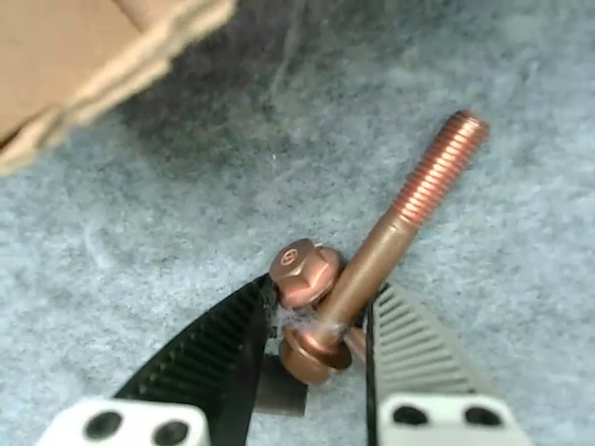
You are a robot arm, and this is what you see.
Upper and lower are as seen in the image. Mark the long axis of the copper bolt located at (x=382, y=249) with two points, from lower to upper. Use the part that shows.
(x=294, y=376) and (x=476, y=116)
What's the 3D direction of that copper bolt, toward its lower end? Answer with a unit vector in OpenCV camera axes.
x=-0.52, y=0.82, z=0.23
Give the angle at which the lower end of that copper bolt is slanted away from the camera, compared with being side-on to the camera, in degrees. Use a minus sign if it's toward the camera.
11
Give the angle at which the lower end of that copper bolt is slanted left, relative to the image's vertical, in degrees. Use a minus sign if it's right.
35
